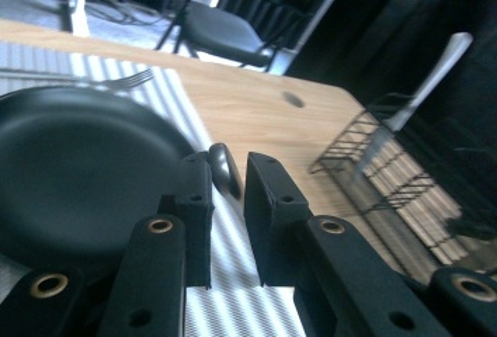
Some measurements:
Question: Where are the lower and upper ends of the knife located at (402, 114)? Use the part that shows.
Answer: (348, 177) and (471, 35)

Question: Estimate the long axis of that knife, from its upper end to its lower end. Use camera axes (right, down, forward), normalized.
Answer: x=-0.62, y=0.78, z=0.02

